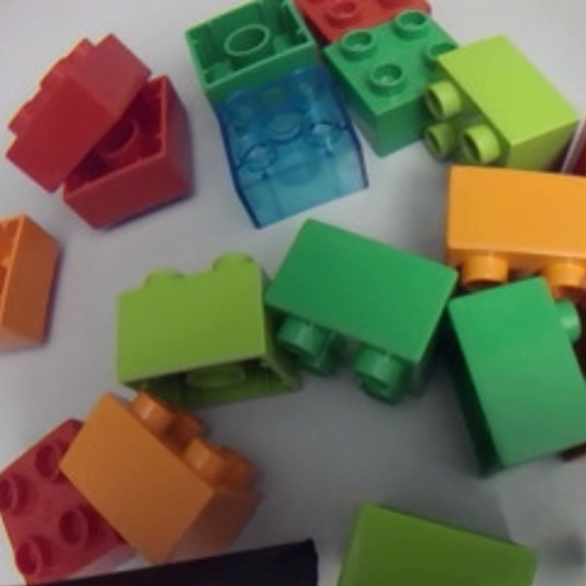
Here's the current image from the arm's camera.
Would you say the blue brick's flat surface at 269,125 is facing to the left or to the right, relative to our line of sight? Left.
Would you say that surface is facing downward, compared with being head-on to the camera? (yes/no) No.
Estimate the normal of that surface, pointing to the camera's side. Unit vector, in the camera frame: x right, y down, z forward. x=-0.21, y=-0.29, z=-0.93
